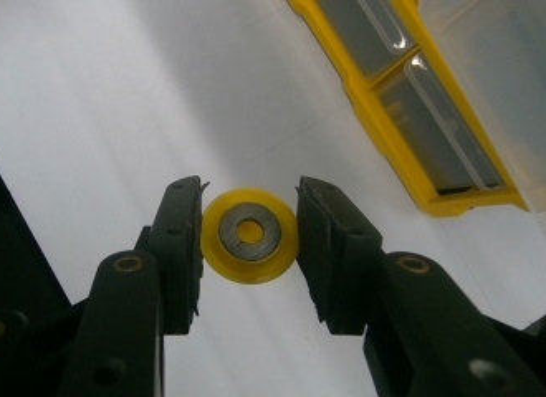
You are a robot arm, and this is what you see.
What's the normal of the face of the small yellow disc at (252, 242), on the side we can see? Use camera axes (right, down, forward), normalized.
x=0.13, y=0.00, z=-0.99
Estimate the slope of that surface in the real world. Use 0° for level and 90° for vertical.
7 degrees
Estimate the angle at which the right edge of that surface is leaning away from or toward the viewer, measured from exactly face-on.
4 degrees away
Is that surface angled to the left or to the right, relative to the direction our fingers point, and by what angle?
1 degree left
